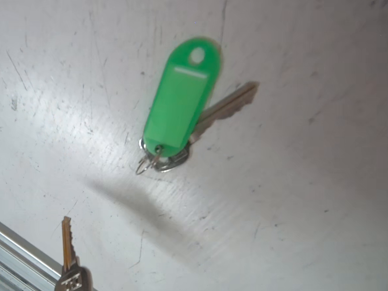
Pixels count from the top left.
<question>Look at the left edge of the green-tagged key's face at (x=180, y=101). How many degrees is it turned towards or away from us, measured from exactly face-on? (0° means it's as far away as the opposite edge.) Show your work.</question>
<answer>Normal (right, down, forward): x=0.12, y=0.24, z=-0.96
Result: towards by 4°</answer>
